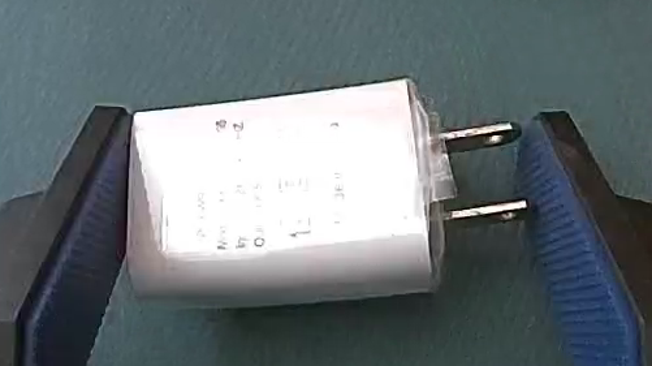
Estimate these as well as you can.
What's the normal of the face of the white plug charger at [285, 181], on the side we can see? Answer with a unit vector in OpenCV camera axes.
[-0.15, -0.25, -0.96]
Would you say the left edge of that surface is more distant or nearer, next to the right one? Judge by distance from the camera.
More distant
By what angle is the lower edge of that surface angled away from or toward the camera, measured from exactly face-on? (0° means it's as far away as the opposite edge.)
Toward by 15 degrees
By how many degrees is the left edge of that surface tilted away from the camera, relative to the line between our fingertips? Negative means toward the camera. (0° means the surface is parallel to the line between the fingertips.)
9
